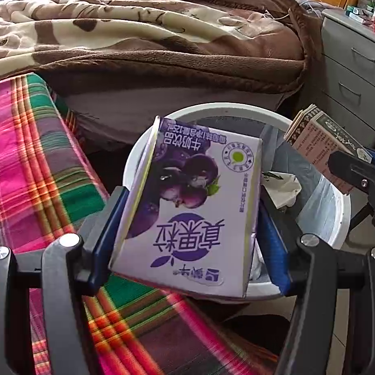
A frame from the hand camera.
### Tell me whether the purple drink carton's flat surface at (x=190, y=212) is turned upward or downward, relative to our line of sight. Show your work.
Normal (right, down, forward): (0.10, -0.35, -0.93)
Result: Up

